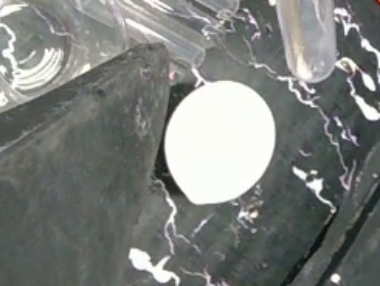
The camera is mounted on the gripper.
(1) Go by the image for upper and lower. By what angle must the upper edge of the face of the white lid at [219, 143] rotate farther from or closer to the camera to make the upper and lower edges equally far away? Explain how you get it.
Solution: Normal (right, down, forward): [0.40, 0.11, -0.91]
Result: Turn it 7° farther from the camera
